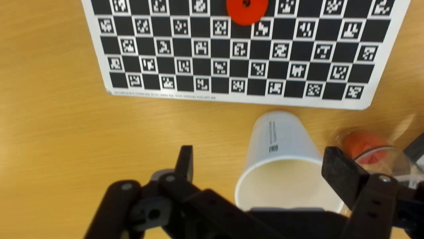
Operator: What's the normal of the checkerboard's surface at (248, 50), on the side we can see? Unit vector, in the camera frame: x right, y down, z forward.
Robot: x=-0.15, y=0.53, z=-0.83
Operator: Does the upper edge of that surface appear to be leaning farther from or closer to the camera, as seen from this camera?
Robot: Closer to the camera.
